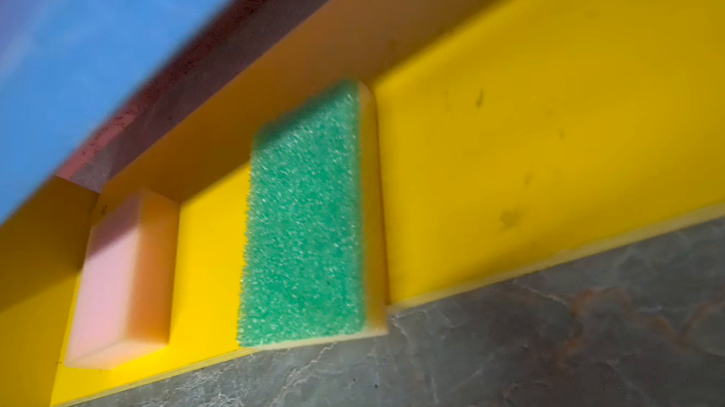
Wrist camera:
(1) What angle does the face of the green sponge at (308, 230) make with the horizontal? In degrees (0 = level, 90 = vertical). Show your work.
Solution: Normal (right, down, forward): x=-0.48, y=-0.36, z=-0.80
Up: x=-0.51, y=-0.38, z=-0.77
Result: 2 deg.
